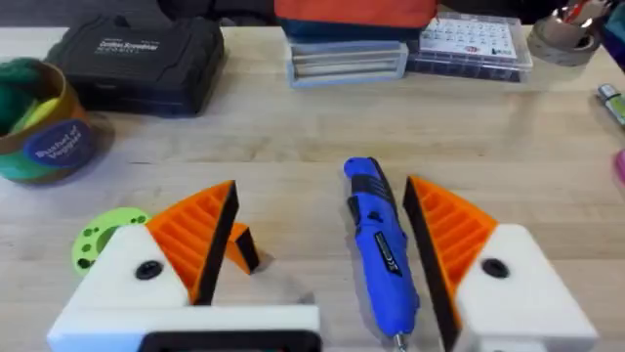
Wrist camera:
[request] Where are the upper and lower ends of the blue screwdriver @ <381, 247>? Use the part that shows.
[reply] <363, 155> and <402, 351>
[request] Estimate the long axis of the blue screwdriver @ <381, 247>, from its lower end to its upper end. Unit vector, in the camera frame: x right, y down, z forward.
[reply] x=-0.07, y=-0.81, z=0.58
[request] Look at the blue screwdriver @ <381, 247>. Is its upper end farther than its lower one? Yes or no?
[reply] Yes.
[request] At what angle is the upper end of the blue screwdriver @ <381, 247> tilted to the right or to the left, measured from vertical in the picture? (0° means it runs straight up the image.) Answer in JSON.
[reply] {"direction": "left", "degrees": 11}
